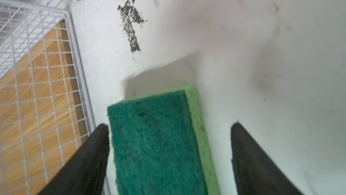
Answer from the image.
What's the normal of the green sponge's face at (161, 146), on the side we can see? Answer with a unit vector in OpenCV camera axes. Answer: x=-0.48, y=0.24, z=-0.84
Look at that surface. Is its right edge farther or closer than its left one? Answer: closer
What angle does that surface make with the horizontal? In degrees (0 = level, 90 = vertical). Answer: 2 degrees
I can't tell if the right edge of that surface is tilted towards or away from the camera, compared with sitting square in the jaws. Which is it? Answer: towards
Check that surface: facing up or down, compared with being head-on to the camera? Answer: down
